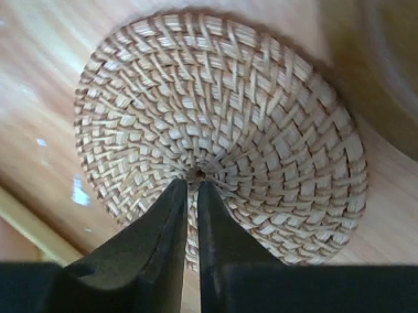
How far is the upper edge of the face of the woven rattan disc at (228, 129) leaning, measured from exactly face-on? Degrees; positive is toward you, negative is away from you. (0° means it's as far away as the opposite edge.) 26
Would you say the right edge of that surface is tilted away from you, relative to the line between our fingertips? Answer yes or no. No
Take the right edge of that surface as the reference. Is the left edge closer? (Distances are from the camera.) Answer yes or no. No
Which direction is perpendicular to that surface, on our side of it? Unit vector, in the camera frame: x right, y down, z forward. (-0.36, 0.47, -0.81)
